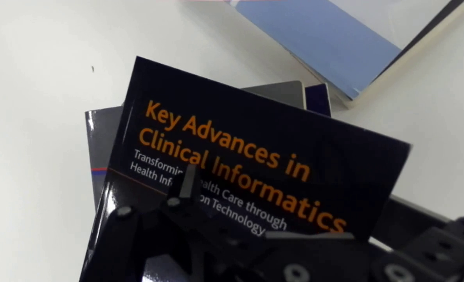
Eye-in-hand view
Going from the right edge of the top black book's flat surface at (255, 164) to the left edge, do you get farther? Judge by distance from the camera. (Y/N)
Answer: Y
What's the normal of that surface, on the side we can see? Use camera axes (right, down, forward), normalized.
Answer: x=-0.30, y=0.04, z=-0.95
